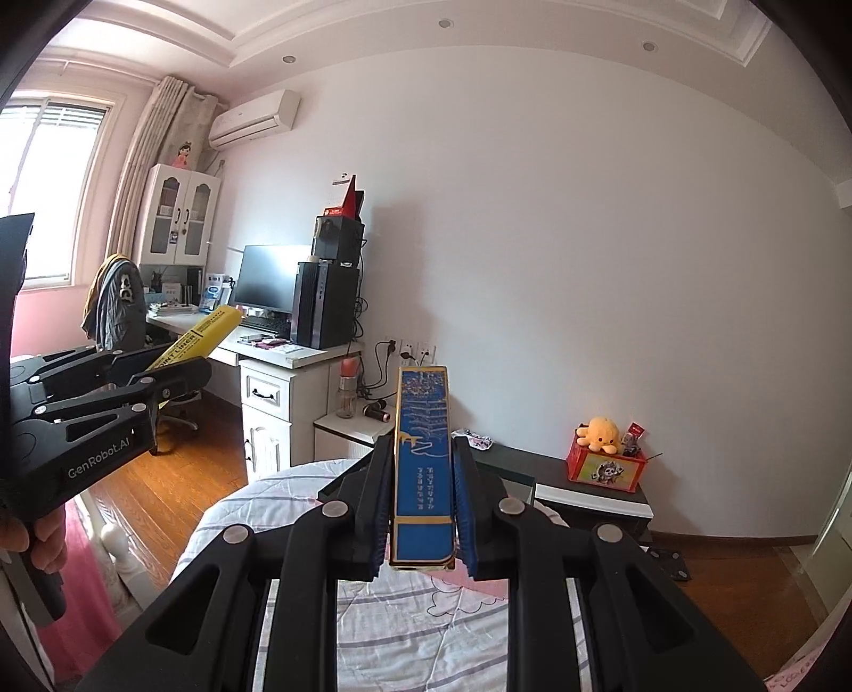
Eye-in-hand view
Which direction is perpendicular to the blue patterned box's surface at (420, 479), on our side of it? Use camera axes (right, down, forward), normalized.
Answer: x=-0.02, y=-0.76, z=-0.65
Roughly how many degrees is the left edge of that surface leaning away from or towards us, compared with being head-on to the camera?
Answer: 2° away from us.
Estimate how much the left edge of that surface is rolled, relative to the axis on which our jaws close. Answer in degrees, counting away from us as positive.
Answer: 2
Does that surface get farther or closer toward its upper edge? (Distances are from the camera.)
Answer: Farther.
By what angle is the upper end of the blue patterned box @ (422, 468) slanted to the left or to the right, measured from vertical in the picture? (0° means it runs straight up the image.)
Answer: 0°.
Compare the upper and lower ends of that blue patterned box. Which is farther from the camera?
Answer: The upper end.
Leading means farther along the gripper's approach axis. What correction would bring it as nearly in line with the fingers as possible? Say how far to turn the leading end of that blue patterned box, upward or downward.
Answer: Turn it 29° downward.
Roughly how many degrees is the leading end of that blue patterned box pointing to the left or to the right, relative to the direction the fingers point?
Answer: 0°.
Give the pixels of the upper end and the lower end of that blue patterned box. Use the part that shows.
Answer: (422, 367) and (422, 568)
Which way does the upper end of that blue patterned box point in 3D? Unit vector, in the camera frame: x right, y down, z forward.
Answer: x=-0.01, y=-0.65, z=0.76
